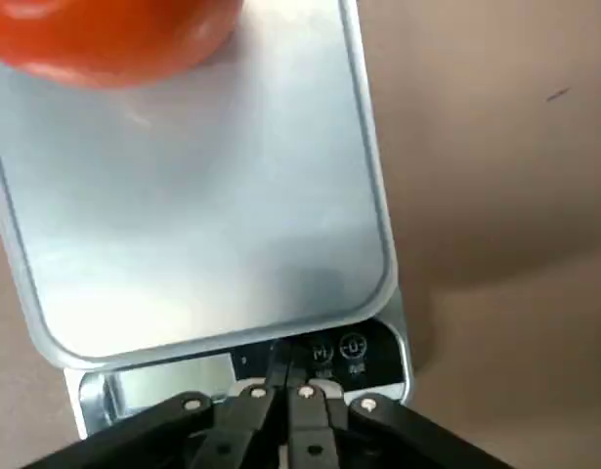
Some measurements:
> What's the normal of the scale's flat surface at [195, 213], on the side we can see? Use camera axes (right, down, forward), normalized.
(0.00, 0.06, -1.00)
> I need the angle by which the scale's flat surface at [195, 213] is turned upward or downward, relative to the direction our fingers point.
Upward by 3°.
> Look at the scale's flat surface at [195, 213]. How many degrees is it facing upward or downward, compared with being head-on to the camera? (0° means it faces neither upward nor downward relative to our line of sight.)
0°.
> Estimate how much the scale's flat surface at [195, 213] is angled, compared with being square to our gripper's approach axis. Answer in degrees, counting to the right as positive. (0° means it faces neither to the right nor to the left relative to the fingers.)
3
